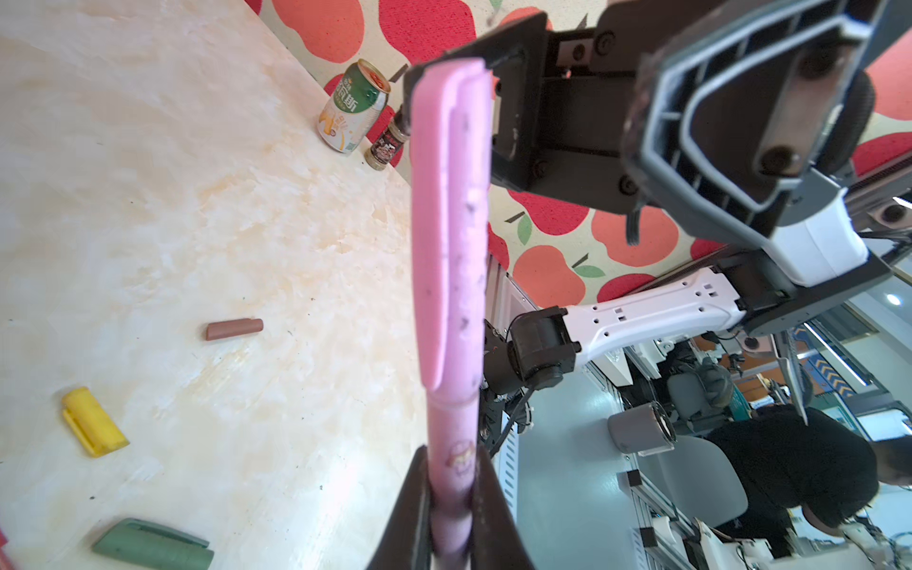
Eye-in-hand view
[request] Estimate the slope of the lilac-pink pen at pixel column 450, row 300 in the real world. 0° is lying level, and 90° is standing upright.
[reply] 39°
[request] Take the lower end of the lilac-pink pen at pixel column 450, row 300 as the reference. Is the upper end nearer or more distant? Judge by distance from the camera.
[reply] Nearer
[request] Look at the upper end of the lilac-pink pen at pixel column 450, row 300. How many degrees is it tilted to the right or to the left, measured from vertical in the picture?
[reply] 0°
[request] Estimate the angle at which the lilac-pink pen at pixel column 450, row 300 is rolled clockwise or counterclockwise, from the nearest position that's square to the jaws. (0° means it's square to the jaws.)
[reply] 0°
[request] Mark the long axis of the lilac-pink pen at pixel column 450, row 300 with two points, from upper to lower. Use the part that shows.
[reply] column 449, row 58 and column 452, row 567
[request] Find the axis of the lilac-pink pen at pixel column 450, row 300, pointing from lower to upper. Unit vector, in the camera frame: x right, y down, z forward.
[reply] [0.00, -0.94, -0.34]
